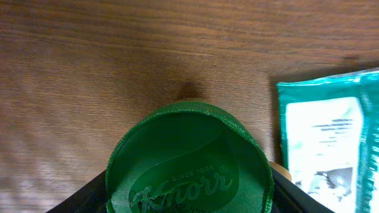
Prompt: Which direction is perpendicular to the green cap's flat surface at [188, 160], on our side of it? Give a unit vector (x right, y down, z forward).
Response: [-0.03, 0.03, -1.00]

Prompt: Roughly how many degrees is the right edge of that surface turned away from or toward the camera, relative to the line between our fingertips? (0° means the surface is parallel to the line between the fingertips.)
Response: Toward by 1 degree

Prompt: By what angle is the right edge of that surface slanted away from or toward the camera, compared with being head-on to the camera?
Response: Toward by 2 degrees

